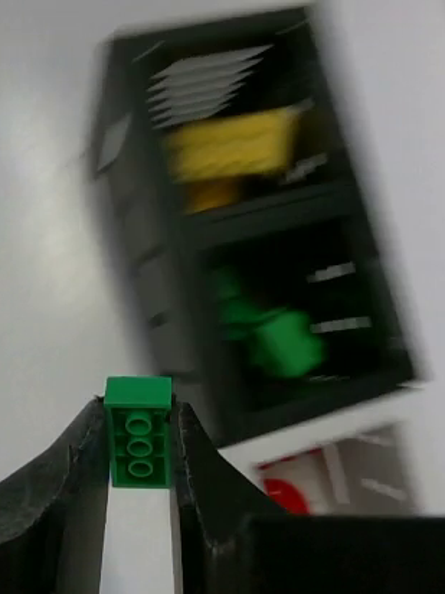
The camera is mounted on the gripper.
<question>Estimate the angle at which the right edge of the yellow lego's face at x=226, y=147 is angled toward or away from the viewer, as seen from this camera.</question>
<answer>32 degrees toward</answer>
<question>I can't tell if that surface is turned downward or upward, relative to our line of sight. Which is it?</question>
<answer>up</answer>
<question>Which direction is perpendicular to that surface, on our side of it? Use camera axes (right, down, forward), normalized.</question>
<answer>[-0.48, -0.24, -0.85]</answer>
